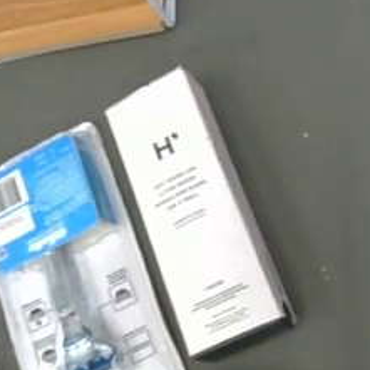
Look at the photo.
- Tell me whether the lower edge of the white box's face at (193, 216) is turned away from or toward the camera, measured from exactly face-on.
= toward
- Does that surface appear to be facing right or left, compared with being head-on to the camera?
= left
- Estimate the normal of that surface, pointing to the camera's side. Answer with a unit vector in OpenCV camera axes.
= [-0.40, -0.29, -0.87]
